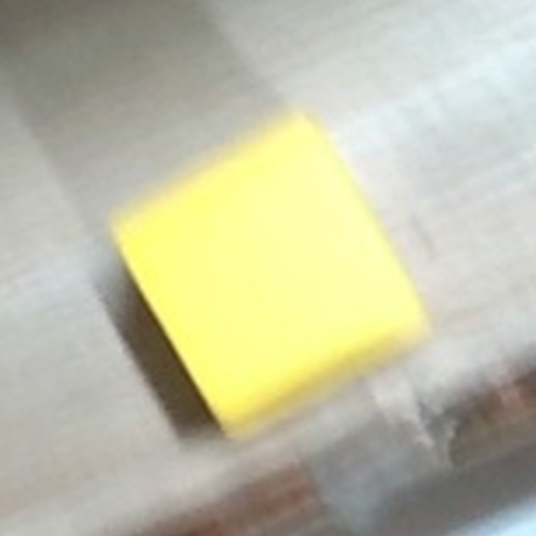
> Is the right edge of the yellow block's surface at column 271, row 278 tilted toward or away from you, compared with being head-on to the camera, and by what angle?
1° toward me
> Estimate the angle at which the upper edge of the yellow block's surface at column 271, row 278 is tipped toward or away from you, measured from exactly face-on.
2° away from me
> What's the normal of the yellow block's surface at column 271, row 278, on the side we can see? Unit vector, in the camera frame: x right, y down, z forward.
(-0.02, -0.04, -1.00)
